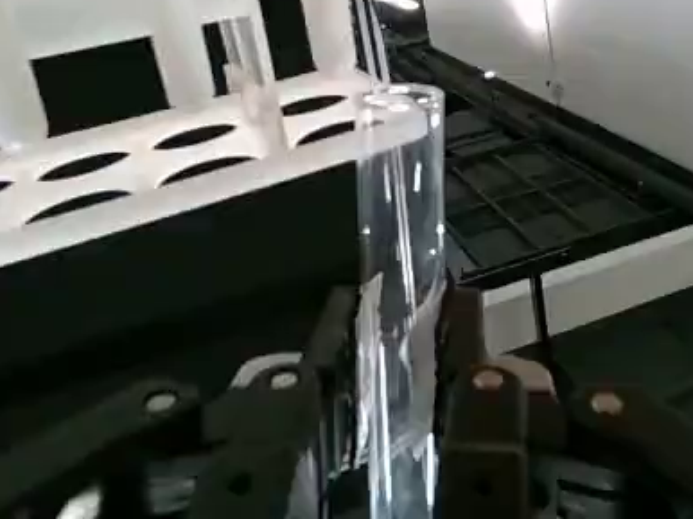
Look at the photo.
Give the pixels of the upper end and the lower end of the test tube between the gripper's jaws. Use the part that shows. (404, 85) and (395, 518)
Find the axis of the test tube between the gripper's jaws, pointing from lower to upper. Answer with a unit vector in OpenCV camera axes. x=0.00, y=-0.95, z=-0.33
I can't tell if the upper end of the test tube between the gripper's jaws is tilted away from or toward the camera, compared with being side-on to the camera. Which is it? toward
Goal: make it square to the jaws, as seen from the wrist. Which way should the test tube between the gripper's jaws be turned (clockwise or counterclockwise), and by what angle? turn it 2° counterclockwise
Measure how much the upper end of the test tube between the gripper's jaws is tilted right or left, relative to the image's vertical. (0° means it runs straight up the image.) 1° right
